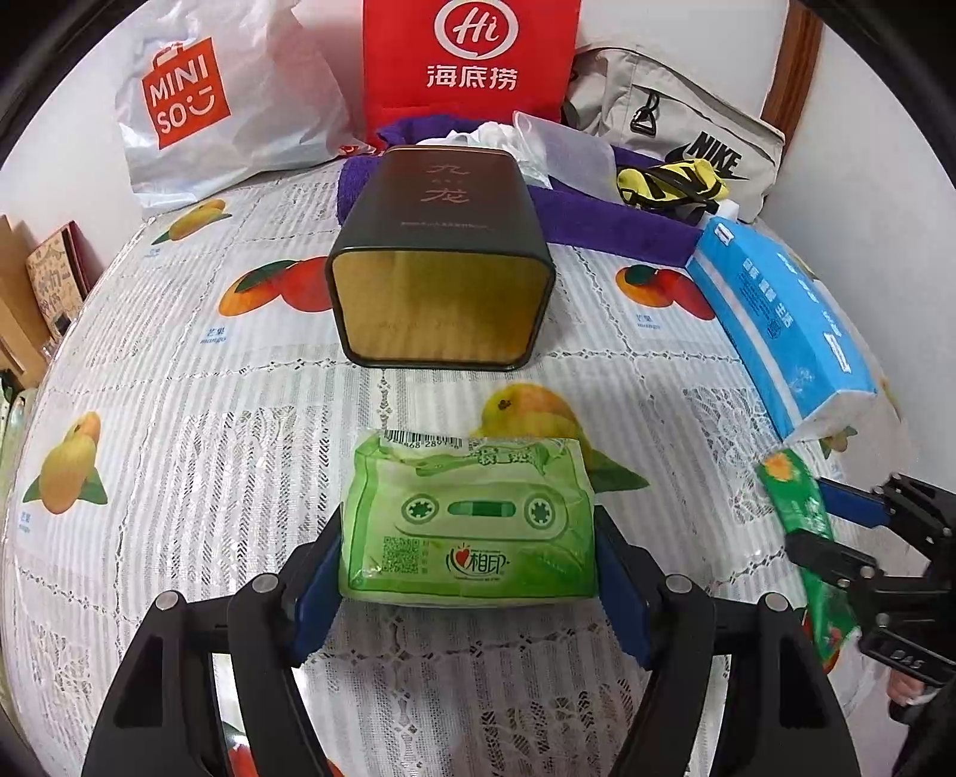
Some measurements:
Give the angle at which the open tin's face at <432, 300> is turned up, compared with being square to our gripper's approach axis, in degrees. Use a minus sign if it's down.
-44
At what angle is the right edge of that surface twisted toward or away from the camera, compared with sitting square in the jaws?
1° away
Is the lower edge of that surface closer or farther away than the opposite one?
farther away
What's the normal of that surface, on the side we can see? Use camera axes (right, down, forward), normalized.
(0.03, 0.82, -0.58)
